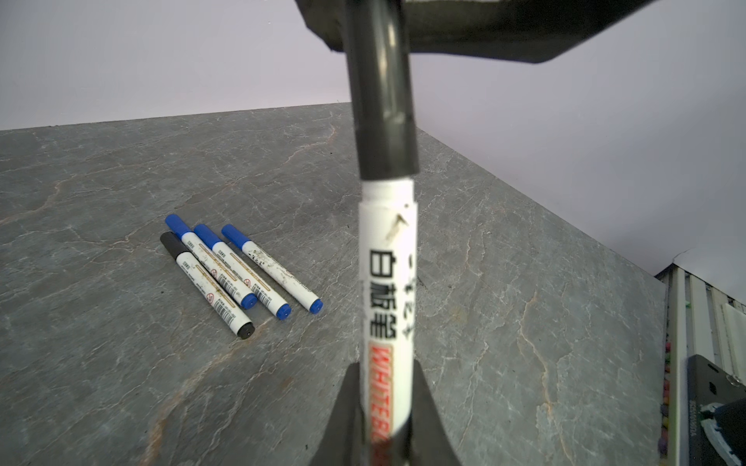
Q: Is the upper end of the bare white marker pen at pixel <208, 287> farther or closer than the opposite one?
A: farther
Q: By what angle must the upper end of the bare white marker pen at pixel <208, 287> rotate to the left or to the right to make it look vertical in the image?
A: turn it 40° to the right
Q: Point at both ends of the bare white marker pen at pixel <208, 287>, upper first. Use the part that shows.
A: <163, 233> and <249, 336>
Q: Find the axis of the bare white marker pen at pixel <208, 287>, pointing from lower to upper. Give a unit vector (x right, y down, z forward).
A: [-0.76, -0.53, 0.37]
